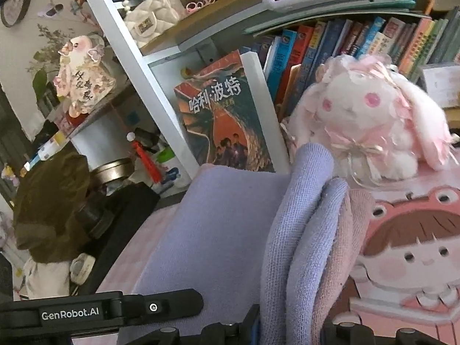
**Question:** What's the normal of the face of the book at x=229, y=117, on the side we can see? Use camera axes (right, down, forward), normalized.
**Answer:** (-0.65, 0.34, -0.68)

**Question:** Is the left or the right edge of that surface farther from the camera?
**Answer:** left

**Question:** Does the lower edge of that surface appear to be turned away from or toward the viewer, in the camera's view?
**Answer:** away

